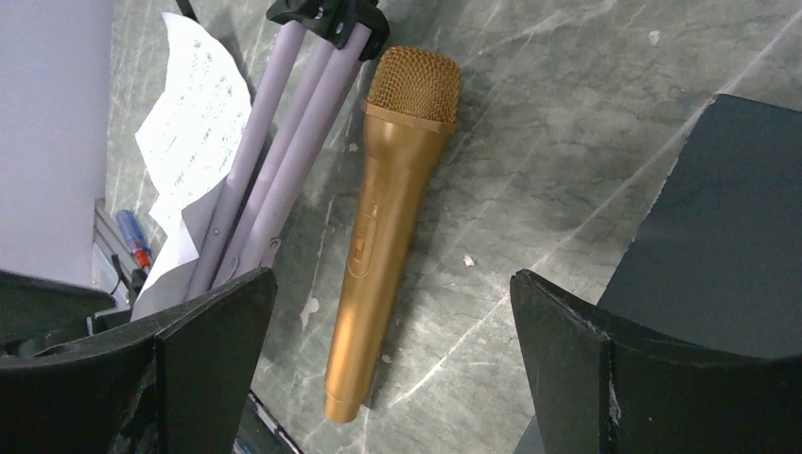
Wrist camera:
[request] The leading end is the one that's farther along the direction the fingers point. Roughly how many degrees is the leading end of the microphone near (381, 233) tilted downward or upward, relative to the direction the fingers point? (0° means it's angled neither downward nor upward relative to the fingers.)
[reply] 63 degrees up
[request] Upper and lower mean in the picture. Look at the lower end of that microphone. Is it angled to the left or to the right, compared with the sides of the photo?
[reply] left
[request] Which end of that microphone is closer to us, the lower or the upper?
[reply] upper
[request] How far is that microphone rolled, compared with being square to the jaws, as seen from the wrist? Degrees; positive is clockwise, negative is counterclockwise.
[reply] 15
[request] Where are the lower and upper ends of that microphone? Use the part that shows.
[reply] (337, 422) and (425, 50)
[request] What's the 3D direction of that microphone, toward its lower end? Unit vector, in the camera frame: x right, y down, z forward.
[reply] (-0.23, 0.89, 0.39)
